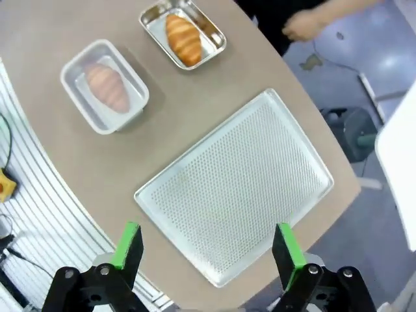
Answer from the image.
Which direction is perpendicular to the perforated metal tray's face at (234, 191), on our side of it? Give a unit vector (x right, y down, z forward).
[0.15, -0.01, -0.99]
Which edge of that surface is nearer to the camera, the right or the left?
Left
